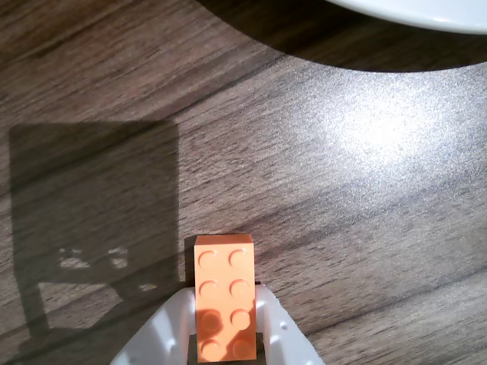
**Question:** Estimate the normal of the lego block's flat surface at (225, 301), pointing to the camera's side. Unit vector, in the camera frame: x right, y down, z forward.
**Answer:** x=0.06, y=-0.04, z=-1.00

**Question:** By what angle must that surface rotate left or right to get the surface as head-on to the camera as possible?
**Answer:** 0°.

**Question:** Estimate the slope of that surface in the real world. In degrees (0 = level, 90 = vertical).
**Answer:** 4°.

